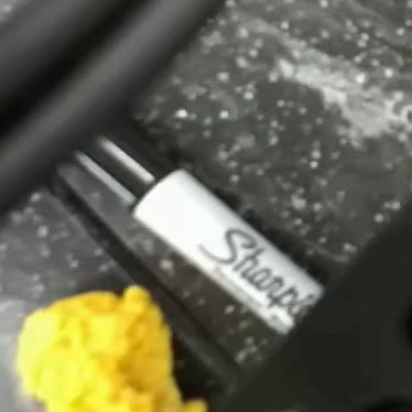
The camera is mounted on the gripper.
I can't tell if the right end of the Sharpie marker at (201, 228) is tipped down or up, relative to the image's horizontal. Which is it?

Down

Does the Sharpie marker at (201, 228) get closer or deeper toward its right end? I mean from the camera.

Closer

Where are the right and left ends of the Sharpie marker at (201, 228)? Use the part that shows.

(305, 312) and (92, 139)

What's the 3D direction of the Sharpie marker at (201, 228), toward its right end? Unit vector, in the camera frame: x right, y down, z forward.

(0.72, 0.65, -0.22)

